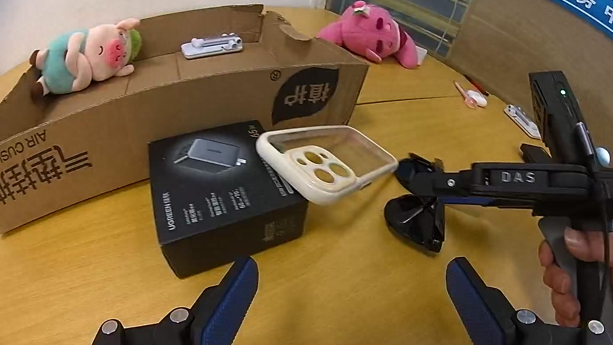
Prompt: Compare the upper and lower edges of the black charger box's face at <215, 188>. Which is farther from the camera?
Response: The upper edge.

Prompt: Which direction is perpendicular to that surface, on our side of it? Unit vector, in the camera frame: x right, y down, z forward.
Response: [0.13, -0.72, -0.68]

